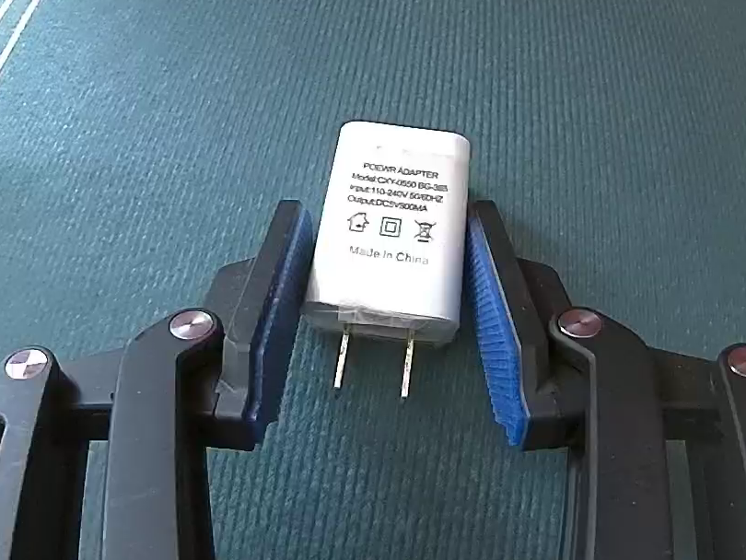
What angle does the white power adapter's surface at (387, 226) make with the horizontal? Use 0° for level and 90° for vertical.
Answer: 1°
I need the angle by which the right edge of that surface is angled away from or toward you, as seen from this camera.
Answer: 0°
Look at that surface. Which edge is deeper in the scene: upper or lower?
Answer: upper
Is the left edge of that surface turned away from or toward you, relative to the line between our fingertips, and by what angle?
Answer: 1° away
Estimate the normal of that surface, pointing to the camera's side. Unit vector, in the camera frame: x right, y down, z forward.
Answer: x=-0.03, y=-0.29, z=-0.96
